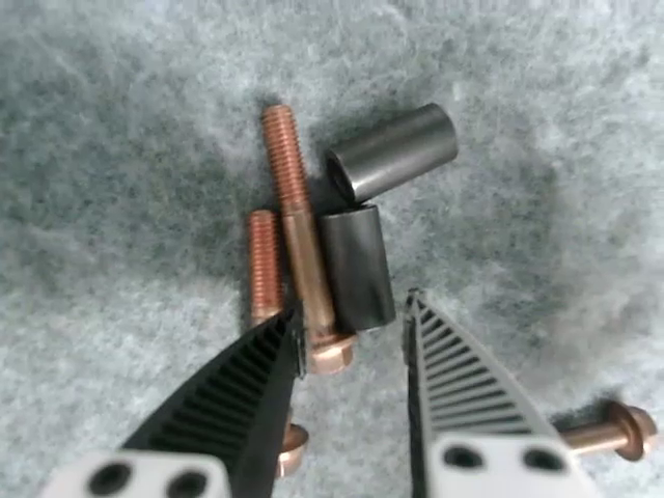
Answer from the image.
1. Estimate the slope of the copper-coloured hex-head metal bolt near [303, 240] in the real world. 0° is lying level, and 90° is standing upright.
6 deg
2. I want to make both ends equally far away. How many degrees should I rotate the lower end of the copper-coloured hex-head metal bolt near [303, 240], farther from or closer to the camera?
Turn it 2 deg closer to the camera
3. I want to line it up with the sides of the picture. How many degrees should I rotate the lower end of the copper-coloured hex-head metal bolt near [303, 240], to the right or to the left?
Turn it 12 deg to the left
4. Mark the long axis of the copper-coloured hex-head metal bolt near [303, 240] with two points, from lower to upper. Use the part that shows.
[331, 373] and [274, 105]
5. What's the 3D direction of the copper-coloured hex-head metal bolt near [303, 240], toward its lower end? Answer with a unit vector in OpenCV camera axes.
x=0.21, y=0.98, z=0.06
